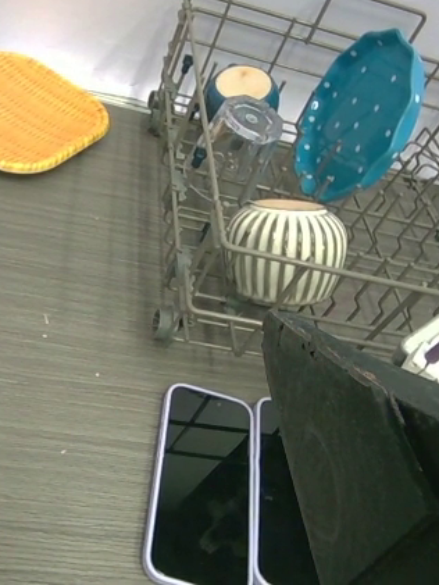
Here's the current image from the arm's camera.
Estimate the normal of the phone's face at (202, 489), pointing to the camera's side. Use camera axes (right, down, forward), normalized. (0.34, -0.61, -0.71)
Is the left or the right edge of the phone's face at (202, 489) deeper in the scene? the right edge
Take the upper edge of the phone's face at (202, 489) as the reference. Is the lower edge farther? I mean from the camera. no
